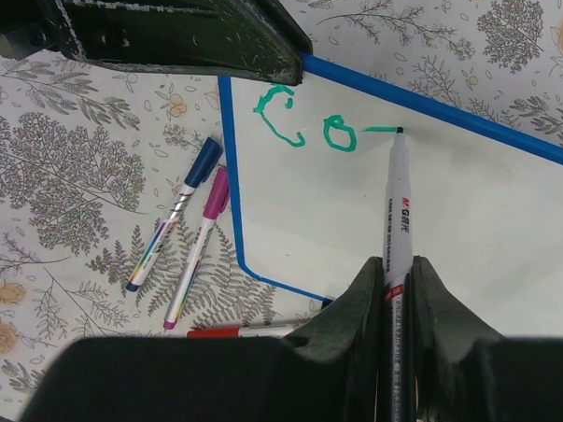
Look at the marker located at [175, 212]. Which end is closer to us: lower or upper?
the upper end
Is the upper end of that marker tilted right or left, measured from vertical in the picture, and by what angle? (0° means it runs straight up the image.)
right by 31°
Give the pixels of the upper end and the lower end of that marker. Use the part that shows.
[217, 141] and [129, 290]
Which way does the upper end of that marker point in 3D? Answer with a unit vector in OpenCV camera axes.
[0.50, -0.85, -0.17]
